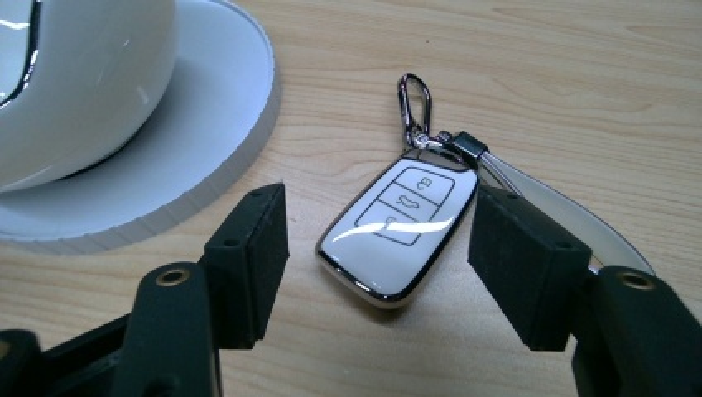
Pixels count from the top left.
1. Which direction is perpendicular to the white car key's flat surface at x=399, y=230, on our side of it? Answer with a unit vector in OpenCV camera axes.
[-0.07, -0.47, -0.88]
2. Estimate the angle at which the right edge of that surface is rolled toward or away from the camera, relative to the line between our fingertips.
toward by 5 degrees
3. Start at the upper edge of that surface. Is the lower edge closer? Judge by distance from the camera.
yes
